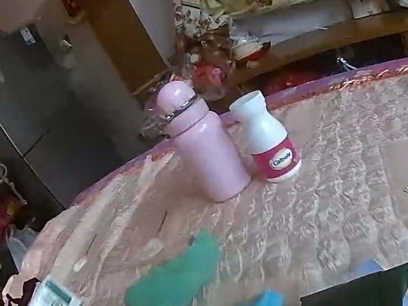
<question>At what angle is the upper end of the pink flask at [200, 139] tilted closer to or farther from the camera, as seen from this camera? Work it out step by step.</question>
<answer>Ends: upper [166, 84]; lower [237, 193]
Axis, lower to upper (right, down, forward): x=-0.55, y=-0.80, z=-0.23
Result: 11° closer</answer>
